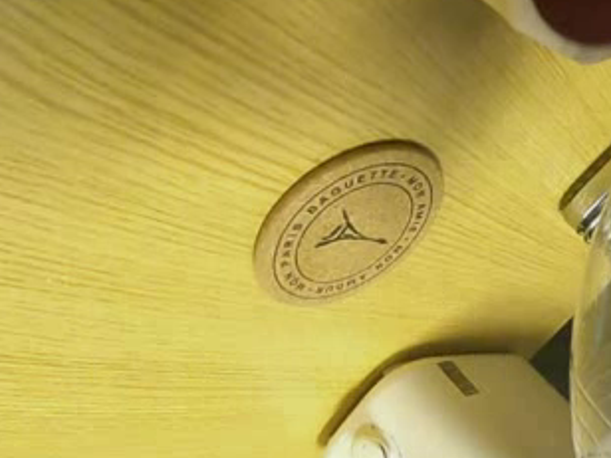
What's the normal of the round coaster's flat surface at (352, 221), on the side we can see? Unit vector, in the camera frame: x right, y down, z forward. x=0.52, y=0.52, z=-0.68
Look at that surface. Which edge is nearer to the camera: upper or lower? Upper.
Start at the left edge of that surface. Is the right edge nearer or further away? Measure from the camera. Further away.
